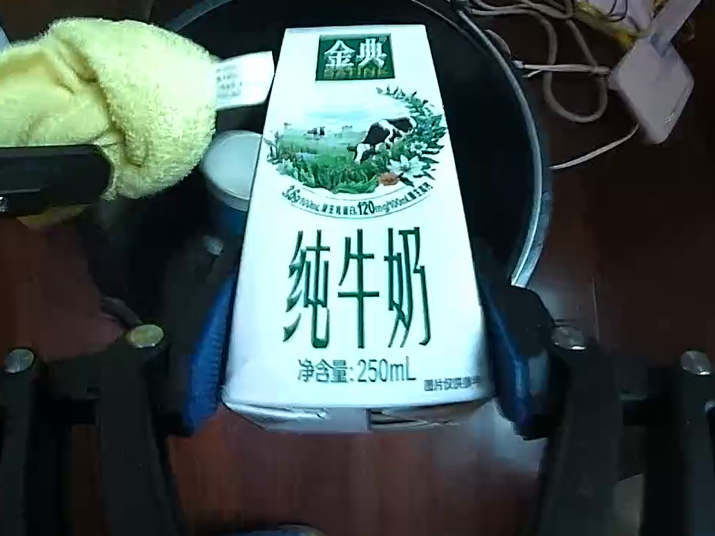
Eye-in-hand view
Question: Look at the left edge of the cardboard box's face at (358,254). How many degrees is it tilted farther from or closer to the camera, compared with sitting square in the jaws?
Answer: farther by 3 deg

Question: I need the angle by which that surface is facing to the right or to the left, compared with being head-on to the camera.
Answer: left by 2 deg

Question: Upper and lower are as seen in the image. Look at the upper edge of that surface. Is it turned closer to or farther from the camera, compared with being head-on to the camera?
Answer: farther

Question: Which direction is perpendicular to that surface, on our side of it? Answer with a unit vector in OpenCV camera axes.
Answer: (-0.04, -0.48, -0.88)

